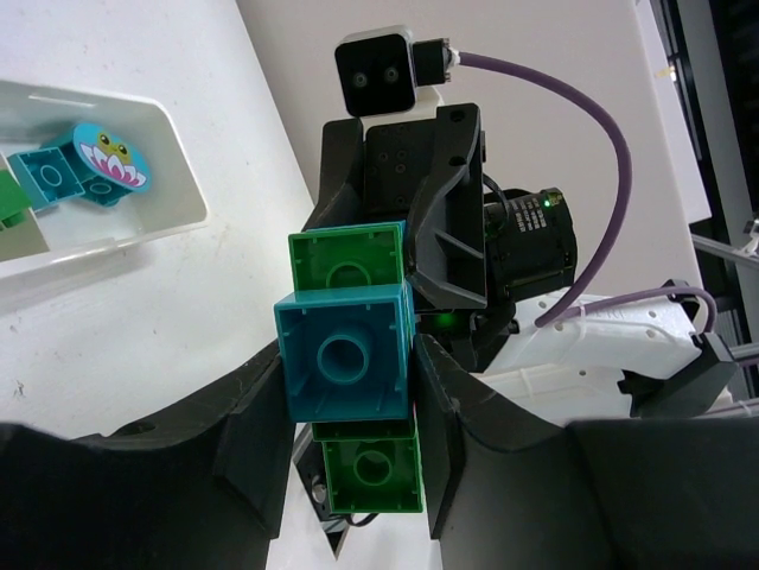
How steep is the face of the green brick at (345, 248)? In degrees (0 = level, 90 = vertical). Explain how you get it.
Normal (right, down, forward): (-0.08, 0.24, -0.97)
Up: (0.92, -0.29, -0.27)
Result: 83°
